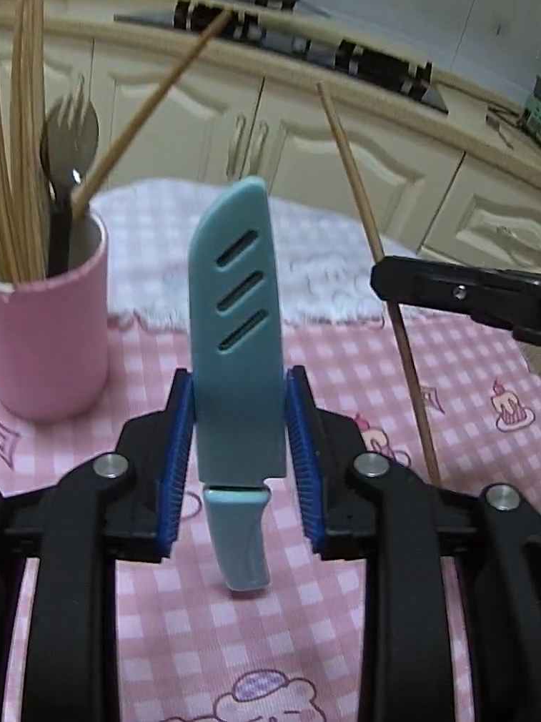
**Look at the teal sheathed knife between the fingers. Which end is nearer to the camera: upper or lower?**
the upper end

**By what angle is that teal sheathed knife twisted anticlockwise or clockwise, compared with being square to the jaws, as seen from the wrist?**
anticlockwise by 1°

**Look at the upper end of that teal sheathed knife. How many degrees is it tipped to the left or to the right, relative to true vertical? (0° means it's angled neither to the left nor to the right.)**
to the left by 21°

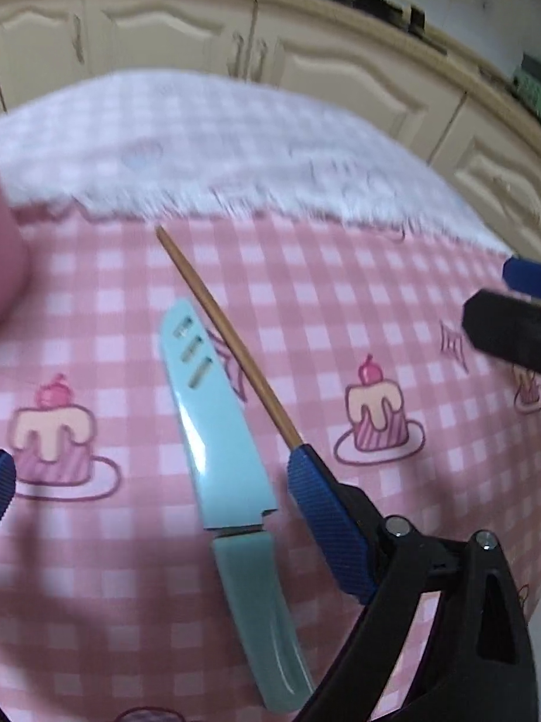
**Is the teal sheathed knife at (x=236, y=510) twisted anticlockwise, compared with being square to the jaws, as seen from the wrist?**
yes

